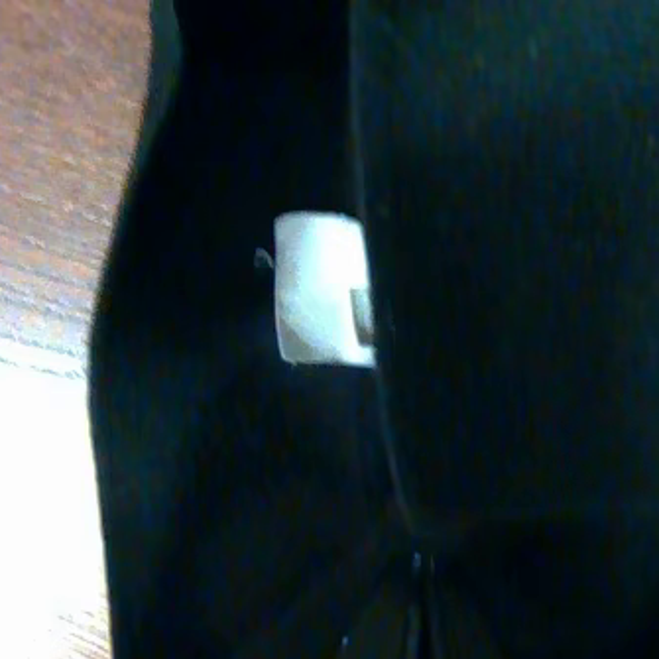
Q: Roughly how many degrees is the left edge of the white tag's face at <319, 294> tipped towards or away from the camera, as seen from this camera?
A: away from the camera by 12 degrees
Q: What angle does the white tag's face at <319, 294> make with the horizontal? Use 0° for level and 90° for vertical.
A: 11 degrees
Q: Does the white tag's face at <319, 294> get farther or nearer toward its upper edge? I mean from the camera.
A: nearer
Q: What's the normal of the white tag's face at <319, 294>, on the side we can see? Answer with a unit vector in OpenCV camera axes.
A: x=-0.19, y=0.20, z=-0.96
